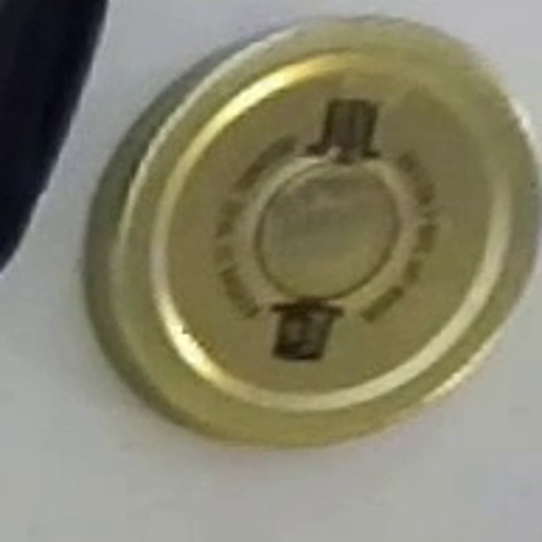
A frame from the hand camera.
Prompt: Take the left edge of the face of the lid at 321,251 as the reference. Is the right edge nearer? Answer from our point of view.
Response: no

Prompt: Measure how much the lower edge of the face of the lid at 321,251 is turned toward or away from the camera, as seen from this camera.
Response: toward the camera by 2°

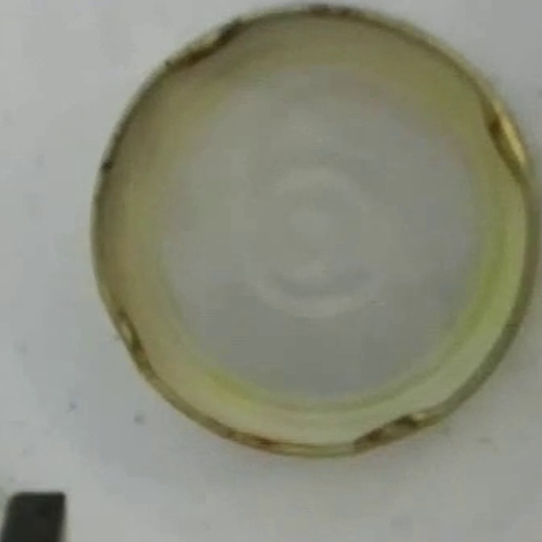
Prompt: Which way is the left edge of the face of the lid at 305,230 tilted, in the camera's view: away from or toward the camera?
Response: away from the camera

